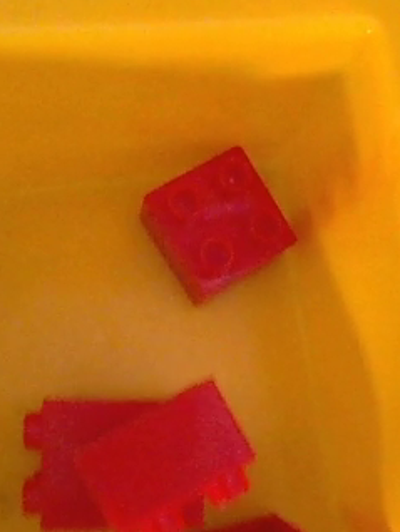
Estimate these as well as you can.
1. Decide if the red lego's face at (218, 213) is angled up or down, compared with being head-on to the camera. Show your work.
Normal (right, down, forward): (0.14, -0.12, -0.98)
Result: up
